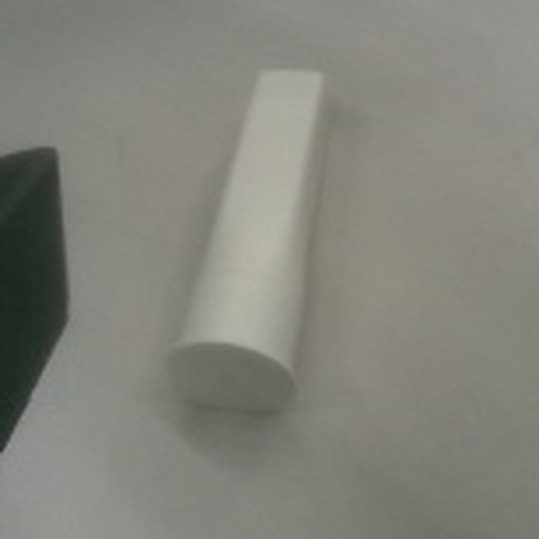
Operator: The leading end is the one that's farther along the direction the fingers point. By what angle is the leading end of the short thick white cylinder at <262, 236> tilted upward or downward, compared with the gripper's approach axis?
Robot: 26° up
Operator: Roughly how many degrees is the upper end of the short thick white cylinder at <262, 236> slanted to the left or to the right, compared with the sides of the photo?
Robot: 11° right
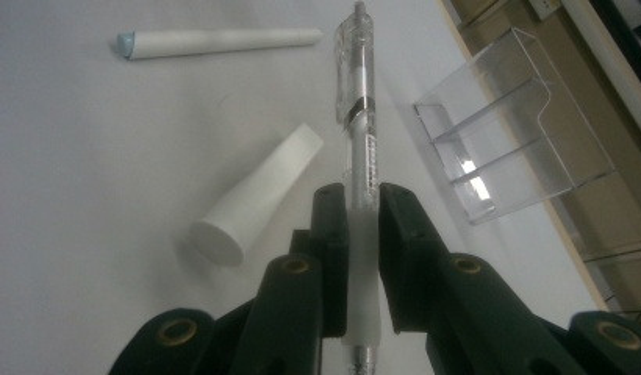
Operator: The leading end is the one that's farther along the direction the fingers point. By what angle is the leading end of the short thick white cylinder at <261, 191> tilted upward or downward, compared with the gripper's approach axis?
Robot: 22° up
